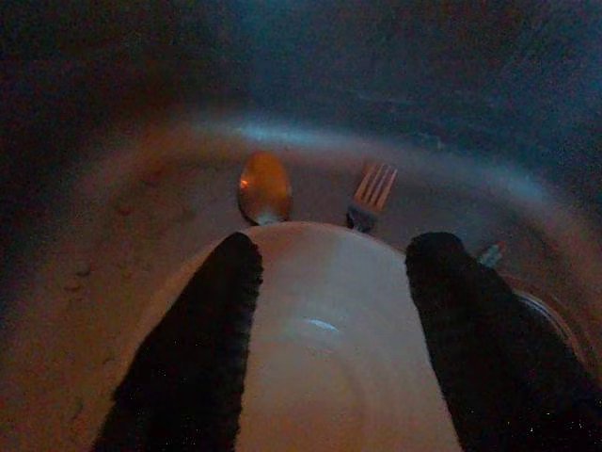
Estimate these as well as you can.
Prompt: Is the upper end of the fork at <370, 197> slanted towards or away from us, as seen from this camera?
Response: Away.

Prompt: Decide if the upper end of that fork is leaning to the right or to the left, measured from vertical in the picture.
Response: Right.

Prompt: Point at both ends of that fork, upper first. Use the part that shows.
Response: <385, 163> and <356, 230>

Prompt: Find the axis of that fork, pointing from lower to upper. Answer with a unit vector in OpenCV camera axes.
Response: x=0.42, y=-0.84, z=0.35

